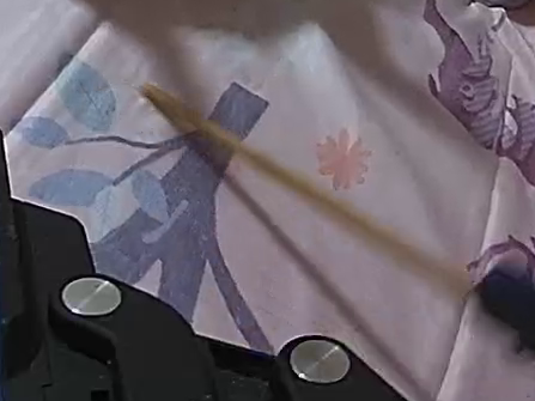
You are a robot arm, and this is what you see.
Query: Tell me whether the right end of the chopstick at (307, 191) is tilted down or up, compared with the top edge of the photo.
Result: Down.
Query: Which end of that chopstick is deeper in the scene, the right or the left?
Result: Right.
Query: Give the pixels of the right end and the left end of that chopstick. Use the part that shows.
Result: (470, 292) and (142, 88)
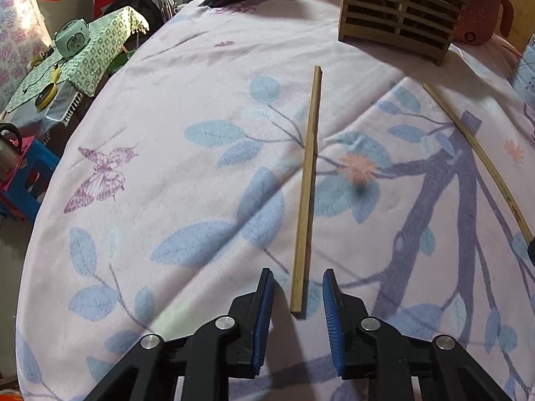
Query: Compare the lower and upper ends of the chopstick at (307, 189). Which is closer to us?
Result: Lower.
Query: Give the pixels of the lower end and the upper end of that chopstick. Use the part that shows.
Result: (296, 313) and (317, 65)
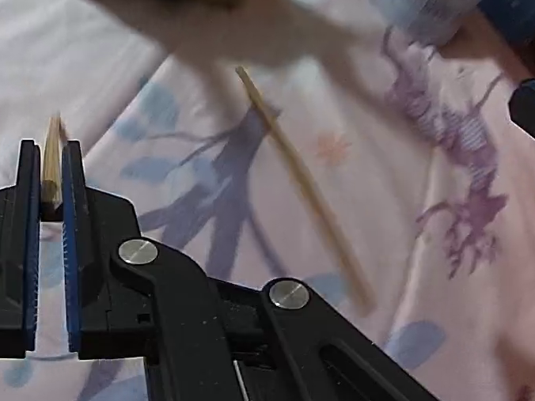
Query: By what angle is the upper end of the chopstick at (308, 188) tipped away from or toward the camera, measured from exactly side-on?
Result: 7 degrees away.
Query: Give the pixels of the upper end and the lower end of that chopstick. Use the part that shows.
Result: (236, 67) and (371, 312)
